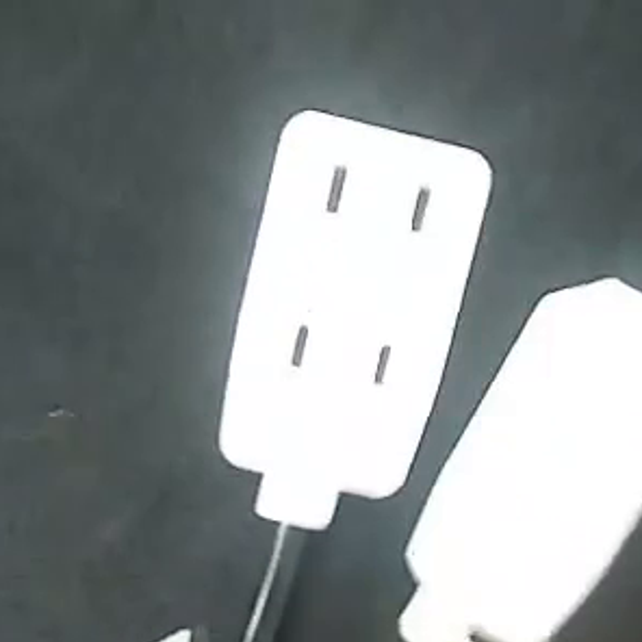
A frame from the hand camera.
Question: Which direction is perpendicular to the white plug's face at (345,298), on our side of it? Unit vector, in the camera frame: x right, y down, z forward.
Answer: (0.03, 0.03, -1.00)

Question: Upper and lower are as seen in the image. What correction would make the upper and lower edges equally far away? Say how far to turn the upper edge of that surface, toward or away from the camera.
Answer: Turn it away from the camera by 1°.

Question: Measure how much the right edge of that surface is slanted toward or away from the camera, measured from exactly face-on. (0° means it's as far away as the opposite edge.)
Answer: Away by 3°.

